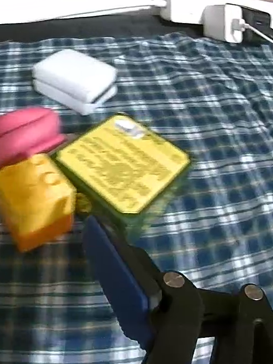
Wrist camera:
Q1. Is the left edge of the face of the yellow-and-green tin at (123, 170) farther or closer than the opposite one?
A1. Closer

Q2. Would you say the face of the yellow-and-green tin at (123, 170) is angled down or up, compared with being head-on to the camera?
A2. Up

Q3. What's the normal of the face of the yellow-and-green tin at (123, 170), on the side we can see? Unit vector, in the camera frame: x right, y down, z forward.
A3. x=0.17, y=-0.64, z=-0.75

